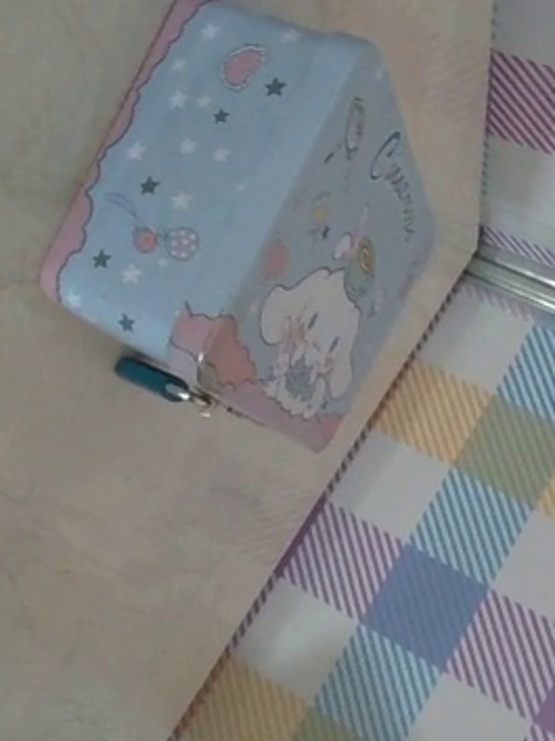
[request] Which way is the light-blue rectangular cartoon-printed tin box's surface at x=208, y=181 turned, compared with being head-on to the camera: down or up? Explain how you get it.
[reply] Normal (right, down, forward): x=-0.33, y=-0.26, z=-0.91
Result: Up.
